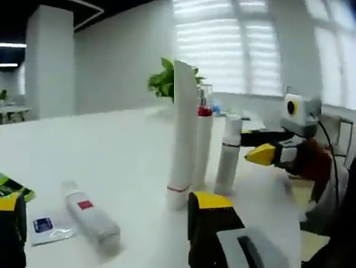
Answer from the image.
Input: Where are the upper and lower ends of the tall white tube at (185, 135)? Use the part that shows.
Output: (185, 61) and (175, 209)
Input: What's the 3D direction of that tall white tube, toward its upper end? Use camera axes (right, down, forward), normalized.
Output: x=0.05, y=-0.98, z=-0.22
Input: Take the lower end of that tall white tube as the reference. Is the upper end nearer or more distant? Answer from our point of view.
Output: nearer
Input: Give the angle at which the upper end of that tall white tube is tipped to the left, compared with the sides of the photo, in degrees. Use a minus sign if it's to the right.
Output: -4
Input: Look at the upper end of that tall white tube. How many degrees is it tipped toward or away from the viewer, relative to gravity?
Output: 1° away
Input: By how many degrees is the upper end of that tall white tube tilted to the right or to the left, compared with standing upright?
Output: 1° left
